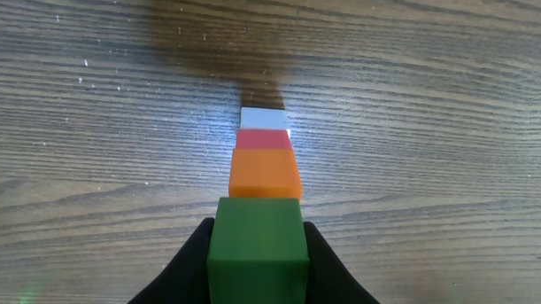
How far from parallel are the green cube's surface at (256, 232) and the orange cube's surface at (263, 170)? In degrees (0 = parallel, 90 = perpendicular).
1°

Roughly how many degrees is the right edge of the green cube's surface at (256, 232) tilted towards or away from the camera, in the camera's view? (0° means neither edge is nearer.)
away by 2°

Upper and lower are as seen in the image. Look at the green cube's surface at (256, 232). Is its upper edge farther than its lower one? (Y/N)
Y

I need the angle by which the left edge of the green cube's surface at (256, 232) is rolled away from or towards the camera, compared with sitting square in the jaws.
towards by 4°

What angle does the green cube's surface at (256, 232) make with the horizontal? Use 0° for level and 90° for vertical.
88°

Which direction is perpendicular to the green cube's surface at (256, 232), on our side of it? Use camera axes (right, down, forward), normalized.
x=0.05, y=-0.84, z=-0.53

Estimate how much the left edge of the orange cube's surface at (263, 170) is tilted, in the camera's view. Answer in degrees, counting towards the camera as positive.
2

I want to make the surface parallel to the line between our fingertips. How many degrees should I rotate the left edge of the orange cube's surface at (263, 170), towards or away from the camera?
turn it away from the camera by 3°

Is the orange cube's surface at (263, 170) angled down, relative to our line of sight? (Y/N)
N

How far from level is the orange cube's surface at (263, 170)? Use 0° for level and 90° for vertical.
86°

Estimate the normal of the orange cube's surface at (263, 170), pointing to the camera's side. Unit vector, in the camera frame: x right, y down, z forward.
x=0.04, y=-0.83, z=-0.55

